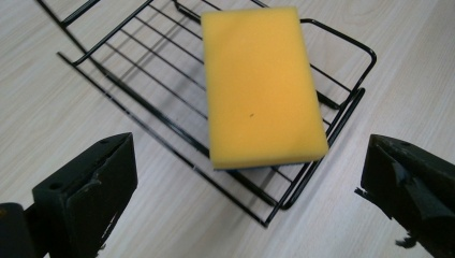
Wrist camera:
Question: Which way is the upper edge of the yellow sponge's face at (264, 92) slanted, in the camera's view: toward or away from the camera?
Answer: Away from the camera

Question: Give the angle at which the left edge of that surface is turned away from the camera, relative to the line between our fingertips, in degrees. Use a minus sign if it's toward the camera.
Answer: 0

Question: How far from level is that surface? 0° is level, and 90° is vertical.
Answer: 1 degree

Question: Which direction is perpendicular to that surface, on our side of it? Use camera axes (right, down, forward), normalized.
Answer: [0.00, -0.33, -0.95]

